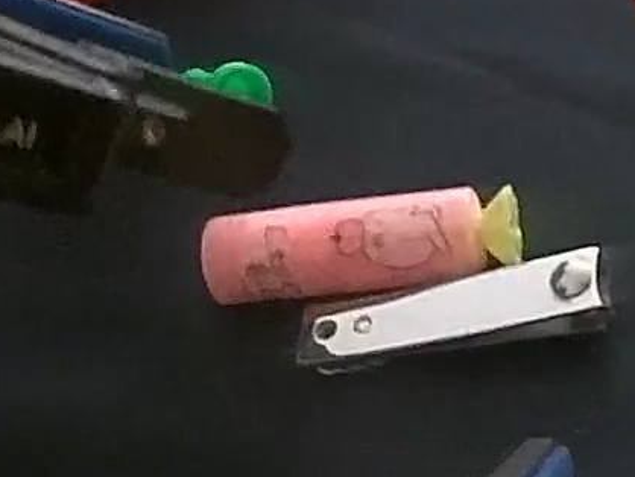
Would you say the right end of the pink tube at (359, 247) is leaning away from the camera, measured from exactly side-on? no
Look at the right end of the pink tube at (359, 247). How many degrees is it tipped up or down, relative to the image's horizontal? up by 8 degrees
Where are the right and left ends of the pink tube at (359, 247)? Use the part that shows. (519, 225) and (200, 270)
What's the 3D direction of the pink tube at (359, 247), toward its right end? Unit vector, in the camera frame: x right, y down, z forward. x=0.94, y=-0.13, z=-0.31
